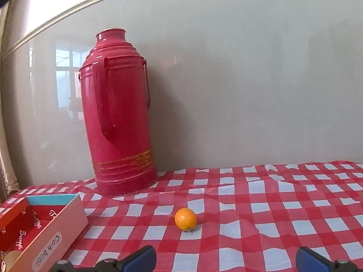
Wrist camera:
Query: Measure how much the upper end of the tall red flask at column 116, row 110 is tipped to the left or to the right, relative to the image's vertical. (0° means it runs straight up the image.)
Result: to the left by 2 deg
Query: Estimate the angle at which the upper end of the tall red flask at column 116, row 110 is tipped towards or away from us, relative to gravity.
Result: 0 deg
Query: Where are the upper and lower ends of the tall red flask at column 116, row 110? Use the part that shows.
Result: column 119, row 27 and column 125, row 194
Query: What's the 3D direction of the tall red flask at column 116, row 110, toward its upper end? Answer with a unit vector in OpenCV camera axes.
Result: [-0.03, -0.99, -0.16]
